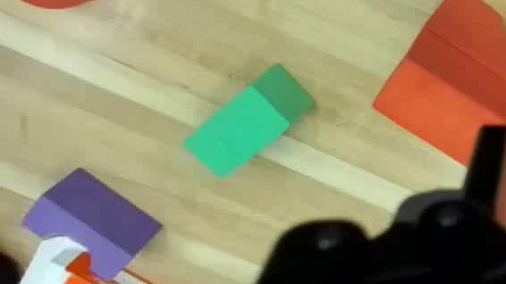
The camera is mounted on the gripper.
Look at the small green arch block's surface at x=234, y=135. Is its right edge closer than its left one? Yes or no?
Yes.
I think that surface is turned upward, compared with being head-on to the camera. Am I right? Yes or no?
No.
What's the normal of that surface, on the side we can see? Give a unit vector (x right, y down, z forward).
[-0.49, 0.44, -0.75]
